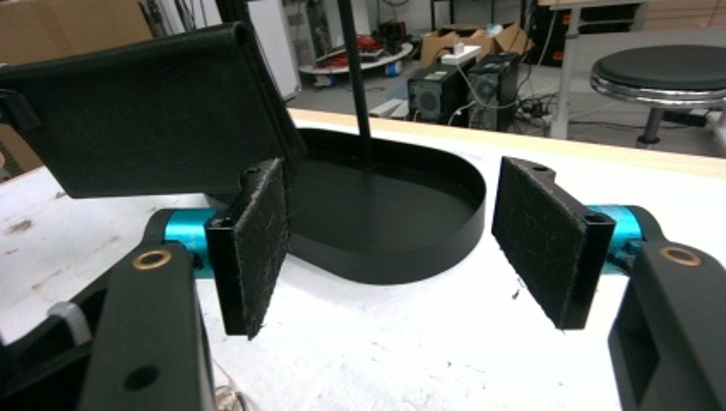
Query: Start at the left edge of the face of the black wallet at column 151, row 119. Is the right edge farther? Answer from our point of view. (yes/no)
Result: no
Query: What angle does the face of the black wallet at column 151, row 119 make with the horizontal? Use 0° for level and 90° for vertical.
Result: 86 degrees
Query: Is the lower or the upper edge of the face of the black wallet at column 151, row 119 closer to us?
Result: upper
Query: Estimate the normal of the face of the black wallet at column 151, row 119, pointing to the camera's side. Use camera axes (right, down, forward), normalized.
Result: [-0.22, 0.63, -0.75]
